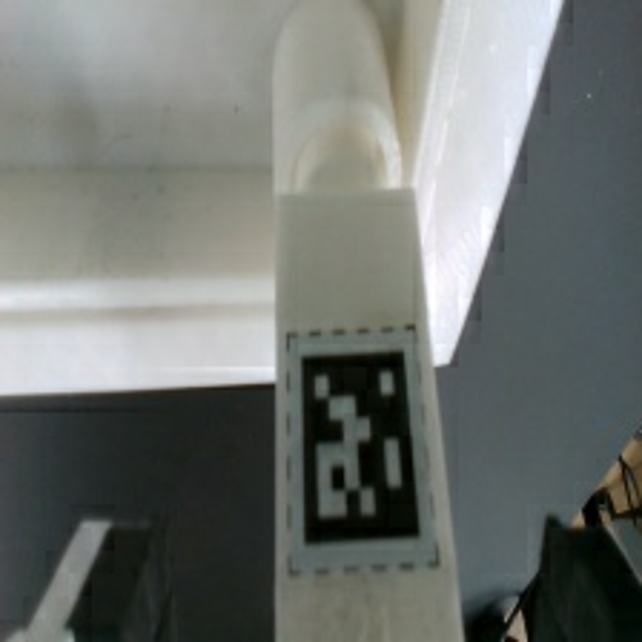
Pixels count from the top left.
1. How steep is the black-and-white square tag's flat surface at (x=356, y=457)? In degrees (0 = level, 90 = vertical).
81 deg
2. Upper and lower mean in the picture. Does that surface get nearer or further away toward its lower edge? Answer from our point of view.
Nearer
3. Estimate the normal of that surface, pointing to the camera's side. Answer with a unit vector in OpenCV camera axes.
[0.01, -0.46, -0.89]
